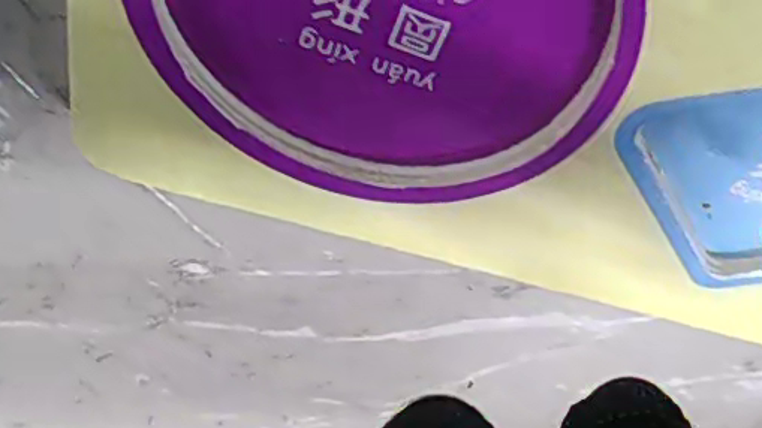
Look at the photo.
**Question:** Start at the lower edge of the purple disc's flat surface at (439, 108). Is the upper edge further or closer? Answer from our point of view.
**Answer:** closer

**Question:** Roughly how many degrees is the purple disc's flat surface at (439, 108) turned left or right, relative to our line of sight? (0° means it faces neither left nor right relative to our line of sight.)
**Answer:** 2 degrees left

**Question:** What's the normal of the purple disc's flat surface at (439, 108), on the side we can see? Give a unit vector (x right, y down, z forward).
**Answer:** x=-0.05, y=0.78, z=-0.63

